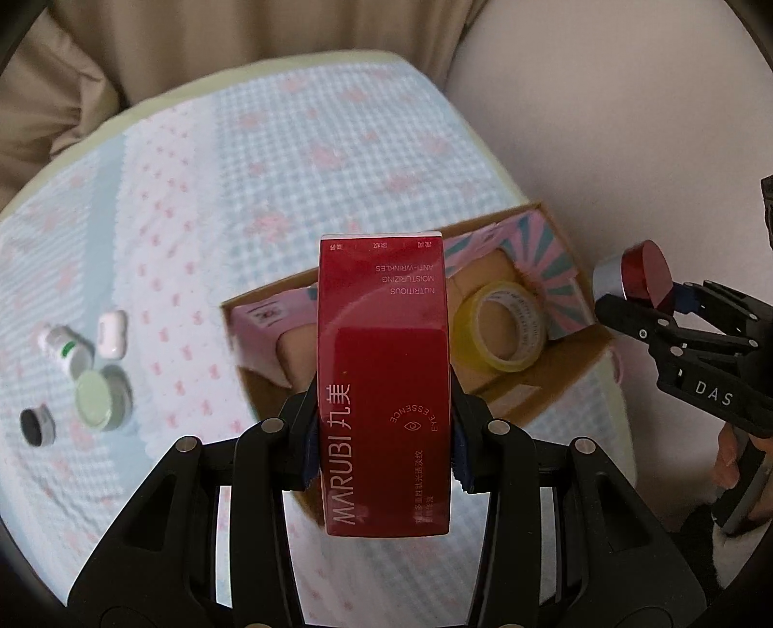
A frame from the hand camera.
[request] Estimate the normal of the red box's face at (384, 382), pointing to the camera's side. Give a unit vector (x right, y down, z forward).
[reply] x=0.01, y=-0.16, z=-0.99
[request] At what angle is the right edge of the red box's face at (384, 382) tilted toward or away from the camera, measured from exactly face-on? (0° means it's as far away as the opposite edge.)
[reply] 0°.
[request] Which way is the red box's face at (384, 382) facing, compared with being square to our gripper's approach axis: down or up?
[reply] Up.
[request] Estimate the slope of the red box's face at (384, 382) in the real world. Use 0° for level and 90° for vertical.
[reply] 10°.
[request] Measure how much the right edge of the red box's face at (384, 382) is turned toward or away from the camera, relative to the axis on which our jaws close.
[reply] 0°.
